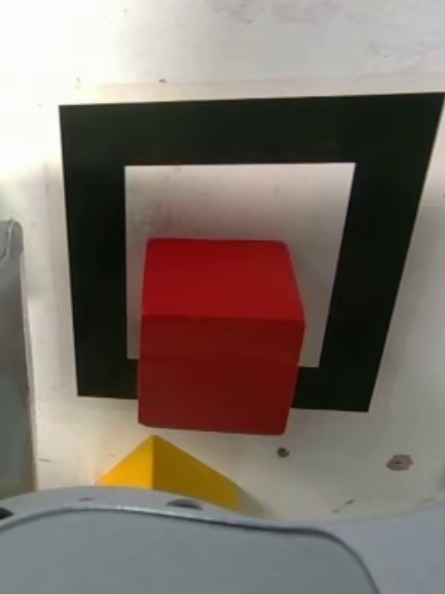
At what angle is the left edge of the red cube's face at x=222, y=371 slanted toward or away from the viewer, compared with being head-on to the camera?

4° toward

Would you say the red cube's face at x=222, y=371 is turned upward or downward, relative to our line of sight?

Down

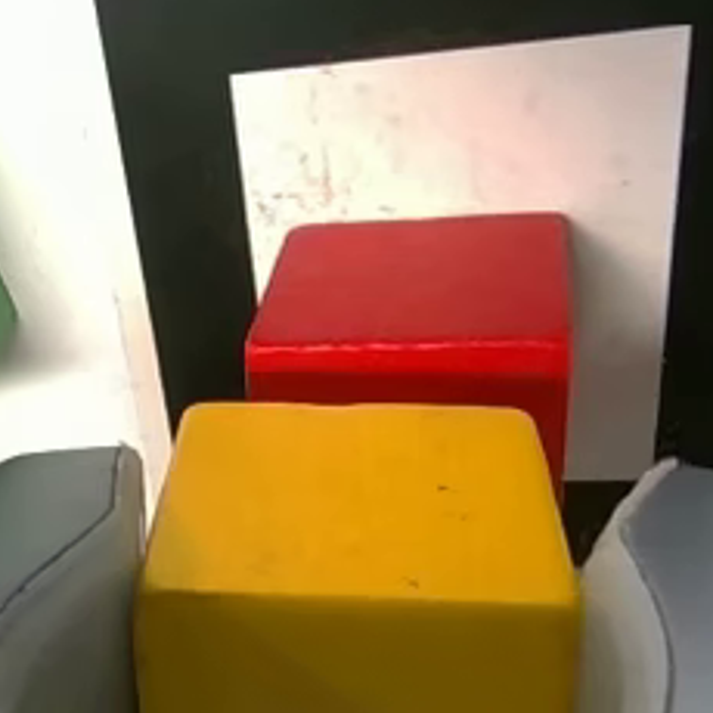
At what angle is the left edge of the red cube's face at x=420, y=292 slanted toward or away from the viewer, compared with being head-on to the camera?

4° away

